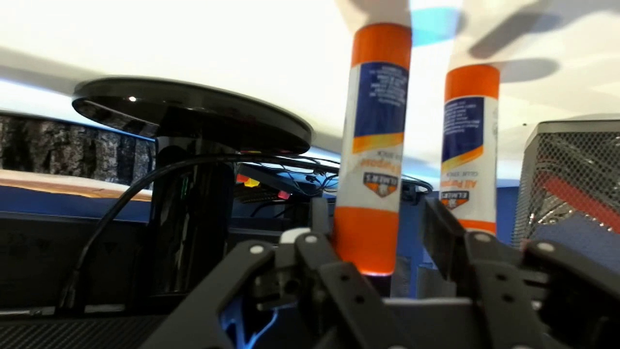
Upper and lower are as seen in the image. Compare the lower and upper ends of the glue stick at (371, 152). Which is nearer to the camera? The lower end.
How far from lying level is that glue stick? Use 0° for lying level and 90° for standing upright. 89 deg.
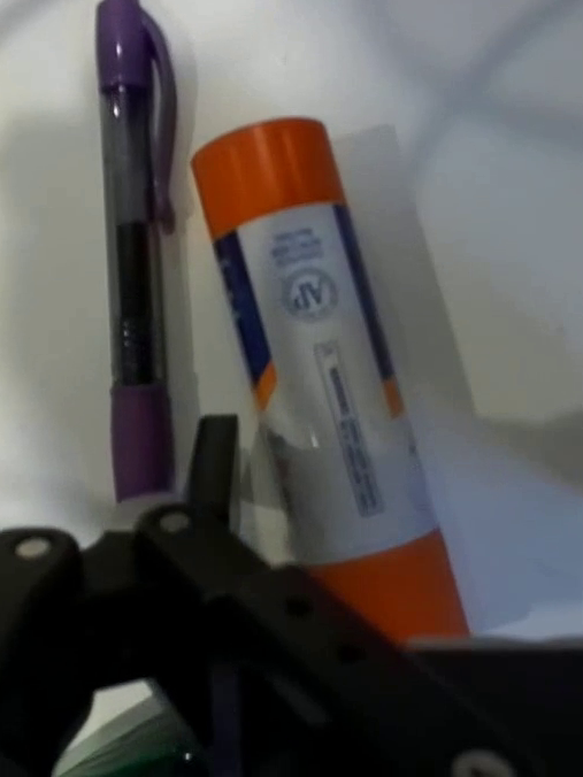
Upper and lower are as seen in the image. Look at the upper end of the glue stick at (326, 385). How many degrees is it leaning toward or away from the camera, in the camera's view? Away from the camera by 2 deg.
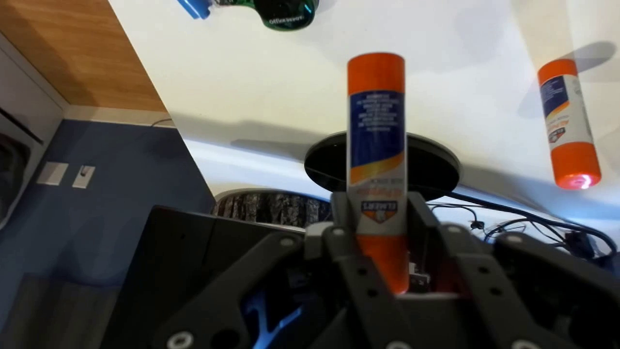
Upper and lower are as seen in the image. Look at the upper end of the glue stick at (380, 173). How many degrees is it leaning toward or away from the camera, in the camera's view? Away from the camera by 3 deg.
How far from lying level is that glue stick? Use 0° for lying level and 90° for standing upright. 64 deg.
